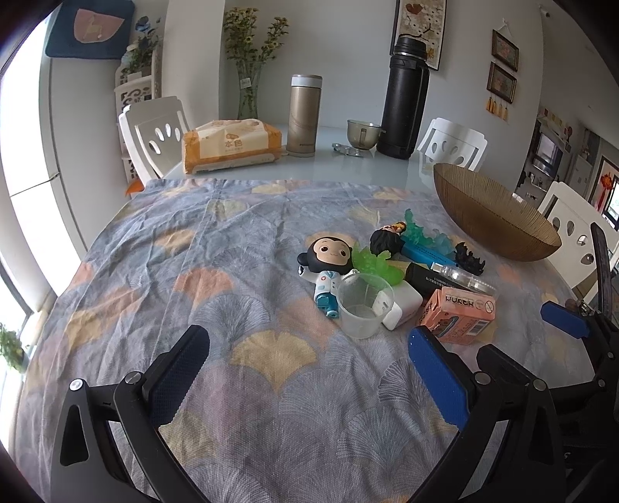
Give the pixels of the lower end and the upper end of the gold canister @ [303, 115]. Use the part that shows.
[300, 156] and [306, 74]
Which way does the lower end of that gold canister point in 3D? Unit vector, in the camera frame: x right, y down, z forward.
x=-0.08, y=0.79, z=0.61
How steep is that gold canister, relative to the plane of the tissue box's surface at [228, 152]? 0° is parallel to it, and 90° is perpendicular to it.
12°
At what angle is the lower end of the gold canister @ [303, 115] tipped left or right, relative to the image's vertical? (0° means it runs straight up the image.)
left by 4°
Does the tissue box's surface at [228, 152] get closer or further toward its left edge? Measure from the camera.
closer
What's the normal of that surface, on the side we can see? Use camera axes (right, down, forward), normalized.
x=0.46, y=0.39, z=-0.80
